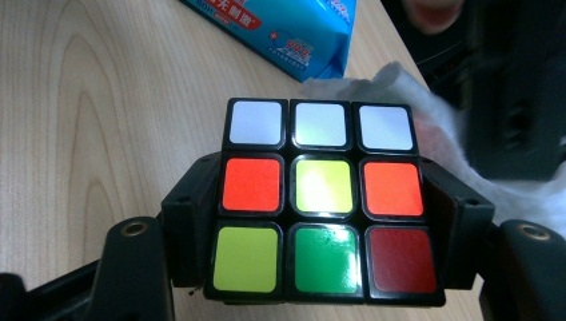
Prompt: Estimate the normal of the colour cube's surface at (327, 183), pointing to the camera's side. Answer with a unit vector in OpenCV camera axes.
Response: [-0.01, -0.45, -0.89]

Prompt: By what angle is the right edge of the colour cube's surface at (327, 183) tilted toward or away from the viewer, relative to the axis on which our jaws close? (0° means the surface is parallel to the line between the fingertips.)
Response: 1 degree toward the viewer

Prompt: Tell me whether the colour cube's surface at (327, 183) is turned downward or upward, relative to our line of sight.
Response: upward

